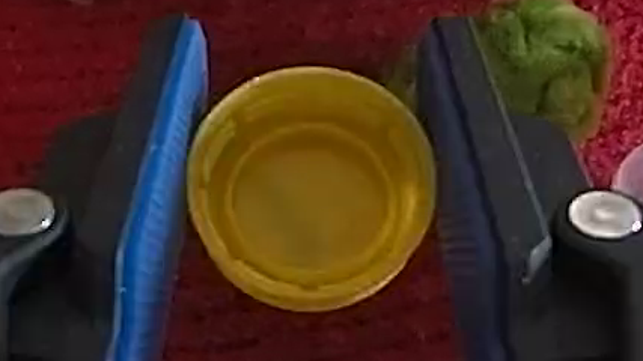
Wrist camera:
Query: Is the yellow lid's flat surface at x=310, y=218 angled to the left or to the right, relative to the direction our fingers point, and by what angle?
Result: 1 deg to the left
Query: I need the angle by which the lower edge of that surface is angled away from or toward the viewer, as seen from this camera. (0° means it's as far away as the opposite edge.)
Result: 4 deg toward the viewer
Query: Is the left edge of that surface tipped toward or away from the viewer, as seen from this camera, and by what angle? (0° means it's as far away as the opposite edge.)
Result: 0 deg
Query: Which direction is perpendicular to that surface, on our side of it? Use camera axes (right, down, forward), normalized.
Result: (0.01, -0.11, -0.99)
